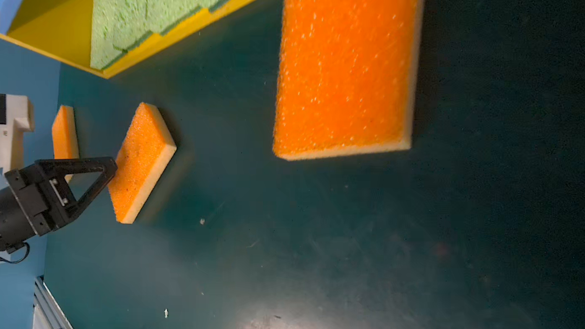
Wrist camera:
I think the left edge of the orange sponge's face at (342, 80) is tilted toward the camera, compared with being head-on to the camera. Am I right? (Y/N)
N
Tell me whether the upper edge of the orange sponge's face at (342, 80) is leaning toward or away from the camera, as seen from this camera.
Away.
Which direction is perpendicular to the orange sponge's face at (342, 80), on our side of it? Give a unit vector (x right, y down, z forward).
x=-0.49, y=-0.16, z=-0.86
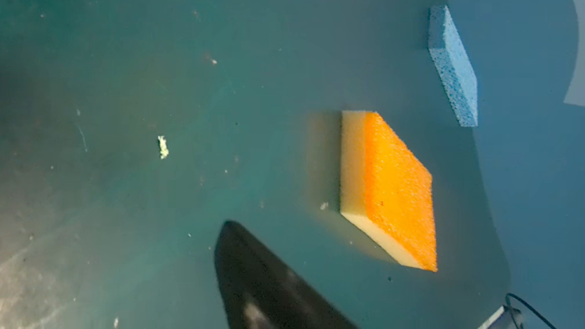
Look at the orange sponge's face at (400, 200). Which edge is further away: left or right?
Right.
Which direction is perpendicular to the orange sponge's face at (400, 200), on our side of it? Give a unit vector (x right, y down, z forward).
x=0.92, y=0.03, z=-0.40
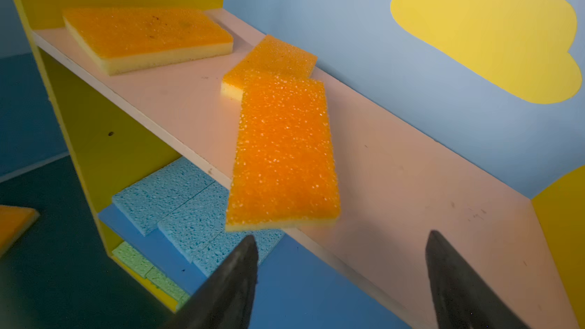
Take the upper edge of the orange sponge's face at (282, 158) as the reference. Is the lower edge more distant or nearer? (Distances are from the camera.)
Nearer.
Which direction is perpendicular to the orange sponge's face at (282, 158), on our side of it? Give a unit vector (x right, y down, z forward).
x=0.14, y=-0.46, z=-0.88
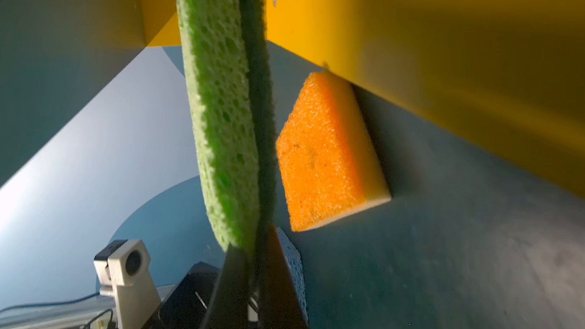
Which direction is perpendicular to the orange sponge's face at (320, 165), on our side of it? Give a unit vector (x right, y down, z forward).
x=-0.93, y=0.16, z=-0.33
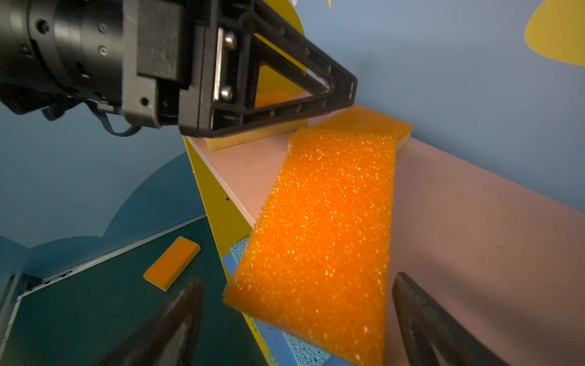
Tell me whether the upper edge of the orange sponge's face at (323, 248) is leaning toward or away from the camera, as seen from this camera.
Away.
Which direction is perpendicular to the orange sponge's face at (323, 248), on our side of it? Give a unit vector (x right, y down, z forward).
x=-0.04, y=-0.67, z=-0.75
